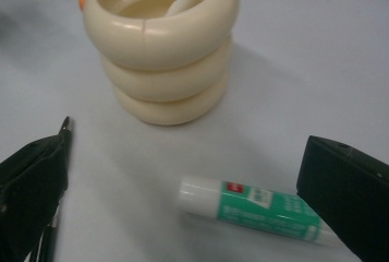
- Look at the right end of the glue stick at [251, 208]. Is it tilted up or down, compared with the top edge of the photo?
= Down.
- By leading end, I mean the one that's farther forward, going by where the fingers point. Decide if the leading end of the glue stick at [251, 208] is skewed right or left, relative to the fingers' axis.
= Left.
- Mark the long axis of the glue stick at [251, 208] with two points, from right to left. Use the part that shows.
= [342, 231] and [180, 190]
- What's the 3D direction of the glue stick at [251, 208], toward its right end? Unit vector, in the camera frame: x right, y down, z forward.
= x=0.97, y=0.18, z=-0.14
